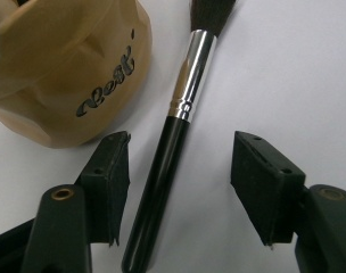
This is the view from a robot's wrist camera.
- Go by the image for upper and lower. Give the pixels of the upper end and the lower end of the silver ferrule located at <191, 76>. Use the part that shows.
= <208, 32> and <177, 118>
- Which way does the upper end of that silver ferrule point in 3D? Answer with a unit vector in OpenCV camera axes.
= [0.33, -0.93, 0.15]
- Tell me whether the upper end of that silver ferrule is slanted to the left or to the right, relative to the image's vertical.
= right
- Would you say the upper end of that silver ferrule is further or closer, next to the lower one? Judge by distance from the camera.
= further
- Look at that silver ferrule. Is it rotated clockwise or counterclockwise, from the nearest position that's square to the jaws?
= CW
